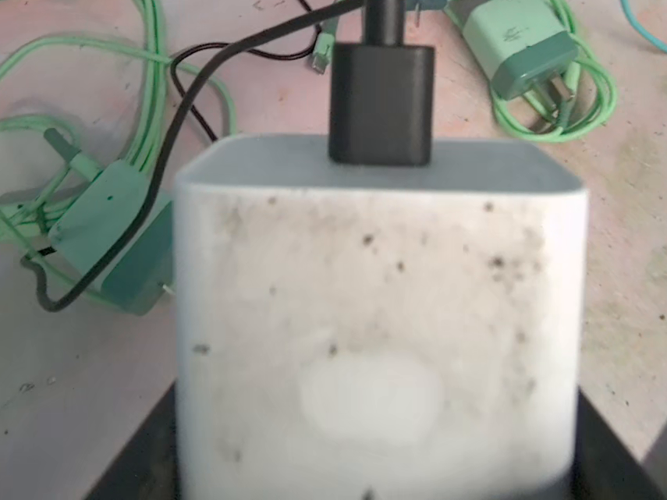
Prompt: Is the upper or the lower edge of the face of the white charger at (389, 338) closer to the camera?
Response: the upper edge

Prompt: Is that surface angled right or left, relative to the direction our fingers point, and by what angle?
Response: 3 deg left

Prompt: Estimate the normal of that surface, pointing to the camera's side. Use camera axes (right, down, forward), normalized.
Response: x=-0.10, y=0.38, z=-0.92

